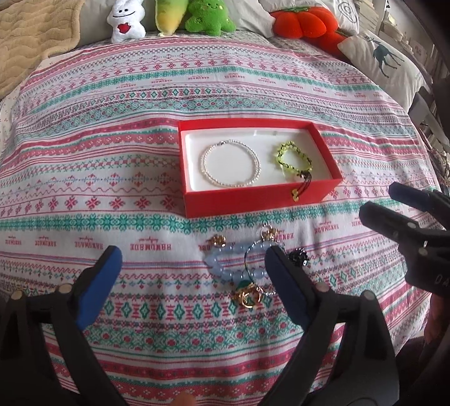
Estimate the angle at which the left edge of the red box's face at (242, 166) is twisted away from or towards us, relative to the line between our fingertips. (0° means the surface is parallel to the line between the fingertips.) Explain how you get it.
Normal (right, down, forward): (0.16, -0.36, -0.92)
Line between the fingertips: (0.98, 0.00, 0.18)
Result: 1 degree away
